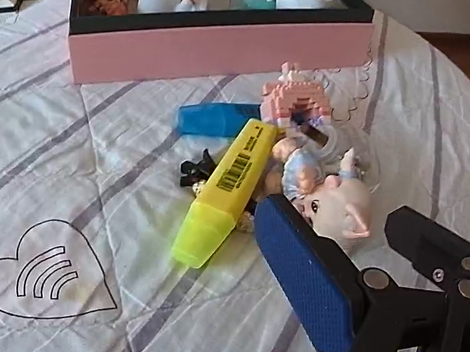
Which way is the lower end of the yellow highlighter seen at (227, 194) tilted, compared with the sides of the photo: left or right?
Left.
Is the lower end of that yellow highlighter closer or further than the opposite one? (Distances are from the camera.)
Closer.
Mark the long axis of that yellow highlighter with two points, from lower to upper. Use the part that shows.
(183, 264) and (265, 121)
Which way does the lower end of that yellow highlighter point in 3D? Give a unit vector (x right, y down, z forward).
x=-0.39, y=0.71, z=-0.58
